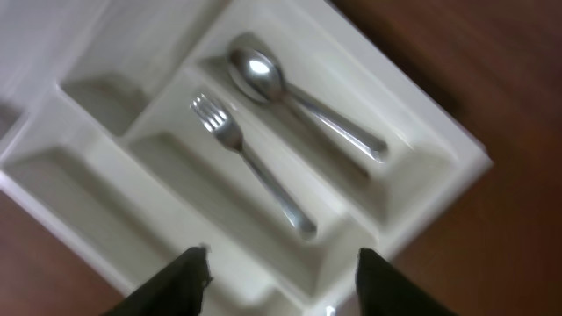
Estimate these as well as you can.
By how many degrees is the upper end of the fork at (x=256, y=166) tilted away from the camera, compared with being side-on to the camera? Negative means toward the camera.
-6
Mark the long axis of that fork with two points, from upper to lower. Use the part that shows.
(x=196, y=96) and (x=314, y=236)
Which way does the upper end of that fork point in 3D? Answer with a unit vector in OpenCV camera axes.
(-0.63, -0.76, -0.13)
